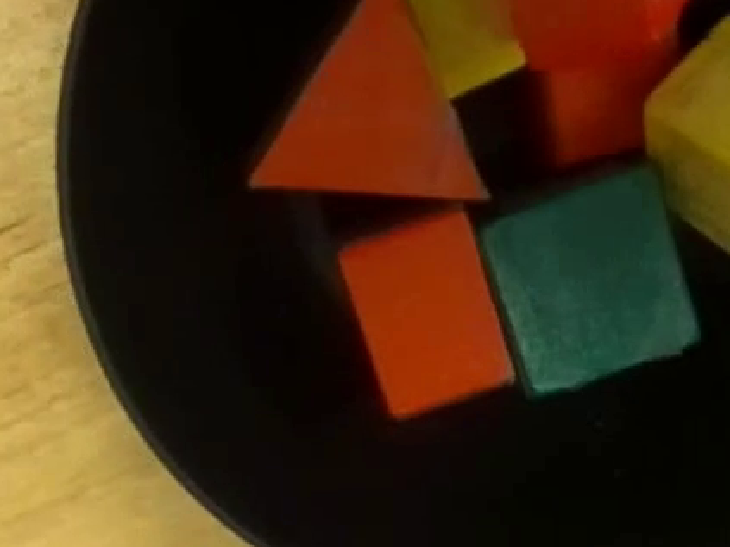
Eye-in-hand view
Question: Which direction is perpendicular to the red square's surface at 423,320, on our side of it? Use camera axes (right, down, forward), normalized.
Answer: (0.09, 0.13, -0.99)

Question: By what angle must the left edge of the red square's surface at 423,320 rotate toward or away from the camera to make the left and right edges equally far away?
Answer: Turn it away from the camera by 8°.

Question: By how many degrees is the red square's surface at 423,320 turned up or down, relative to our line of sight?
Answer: Down by 10°.

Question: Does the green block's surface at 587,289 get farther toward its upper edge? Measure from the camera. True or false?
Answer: False.

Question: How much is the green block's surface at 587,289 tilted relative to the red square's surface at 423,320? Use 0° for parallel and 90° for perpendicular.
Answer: 5°.

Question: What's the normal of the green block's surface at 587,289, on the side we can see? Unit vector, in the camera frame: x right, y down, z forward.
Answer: (0.01, 0.16, -0.99)

